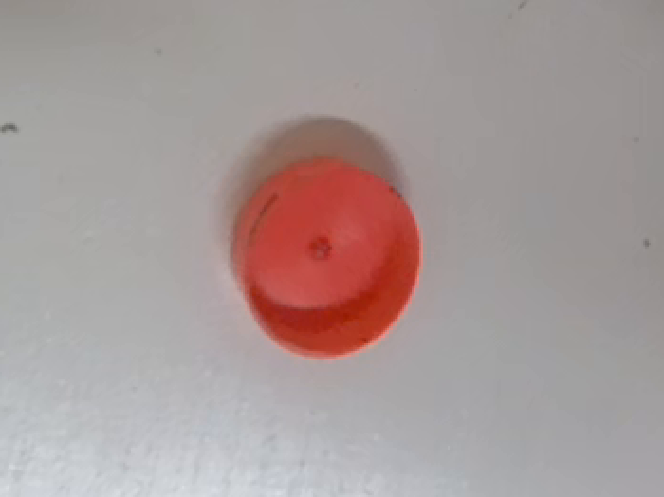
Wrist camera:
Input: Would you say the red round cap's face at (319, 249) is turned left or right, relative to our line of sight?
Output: Right.
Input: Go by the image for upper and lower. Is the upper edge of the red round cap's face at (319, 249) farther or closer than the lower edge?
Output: Closer.
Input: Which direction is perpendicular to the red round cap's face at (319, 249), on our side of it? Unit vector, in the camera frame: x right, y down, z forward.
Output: x=0.32, y=0.26, z=-0.91
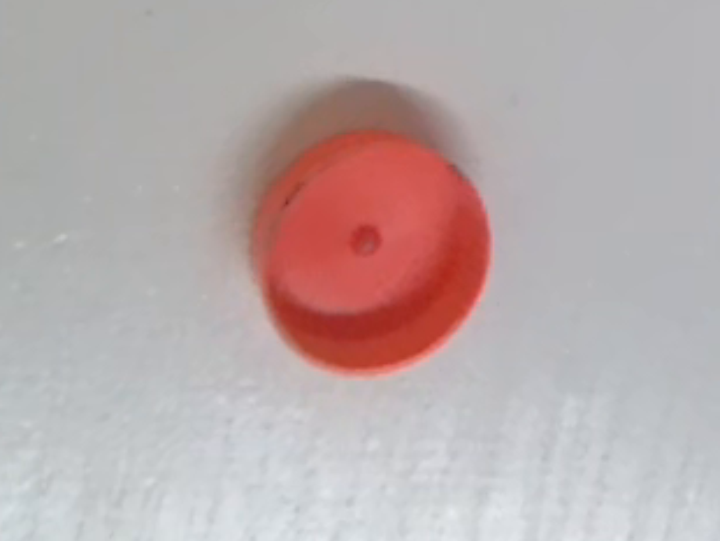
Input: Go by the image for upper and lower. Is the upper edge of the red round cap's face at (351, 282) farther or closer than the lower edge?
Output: Closer.
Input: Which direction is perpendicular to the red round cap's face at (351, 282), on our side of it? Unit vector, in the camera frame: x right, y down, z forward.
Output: x=0.28, y=0.33, z=-0.90
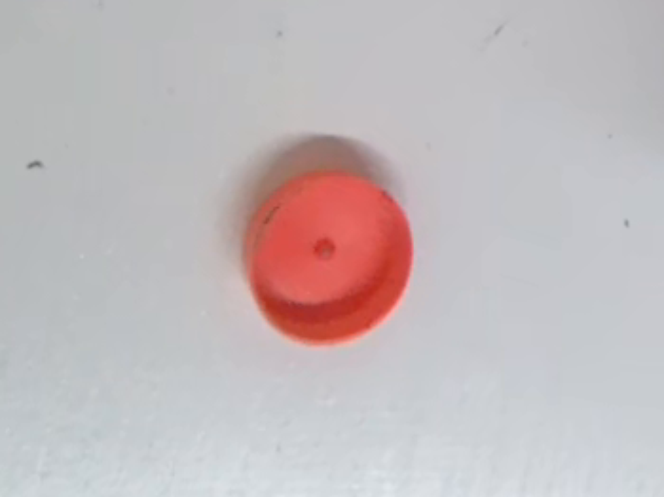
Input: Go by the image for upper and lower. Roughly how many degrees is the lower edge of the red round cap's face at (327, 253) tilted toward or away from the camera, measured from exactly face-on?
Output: Away by 14 degrees.
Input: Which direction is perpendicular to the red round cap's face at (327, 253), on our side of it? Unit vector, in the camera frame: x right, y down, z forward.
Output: x=0.24, y=0.24, z=-0.94
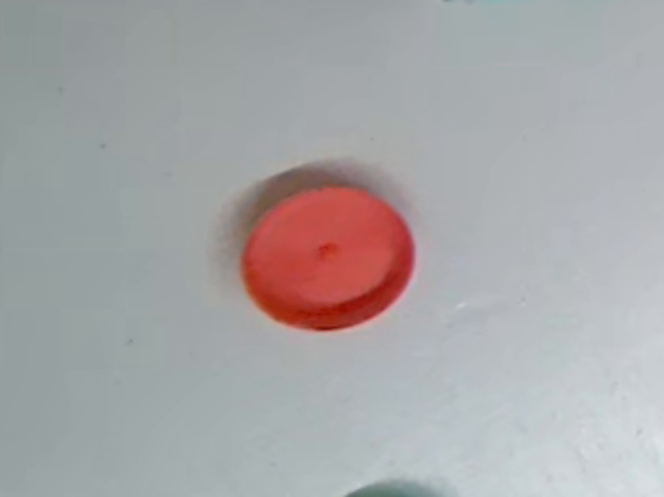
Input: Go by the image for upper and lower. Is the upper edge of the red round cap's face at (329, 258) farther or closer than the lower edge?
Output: Closer.
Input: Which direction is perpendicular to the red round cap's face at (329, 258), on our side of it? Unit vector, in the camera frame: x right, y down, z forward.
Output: x=0.02, y=0.18, z=-0.98
